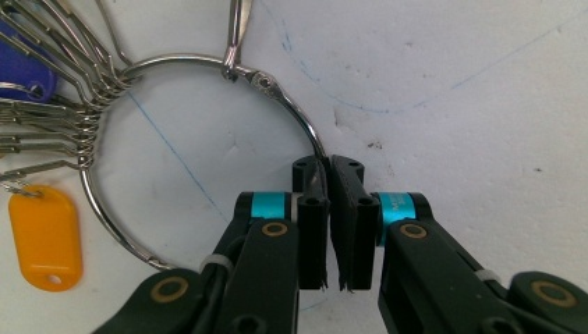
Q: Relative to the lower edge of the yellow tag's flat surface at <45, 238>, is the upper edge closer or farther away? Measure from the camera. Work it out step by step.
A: Normal (right, down, forward): [0.08, 0.35, -0.94]
Result: Closer
